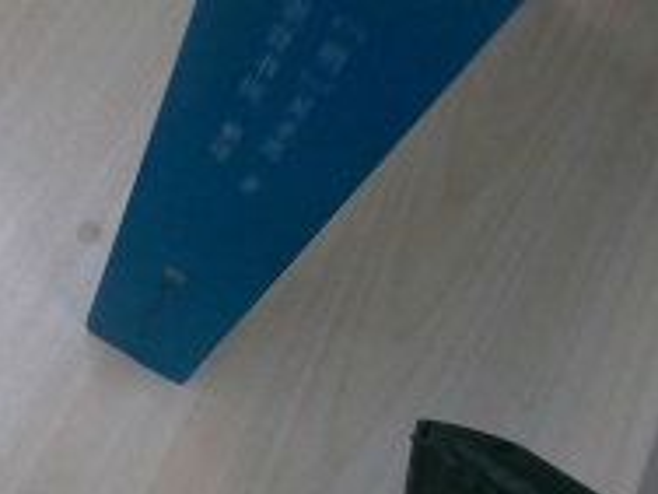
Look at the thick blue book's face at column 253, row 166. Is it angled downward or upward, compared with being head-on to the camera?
down

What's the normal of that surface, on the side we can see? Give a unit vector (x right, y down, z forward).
[-0.37, 0.74, -0.56]

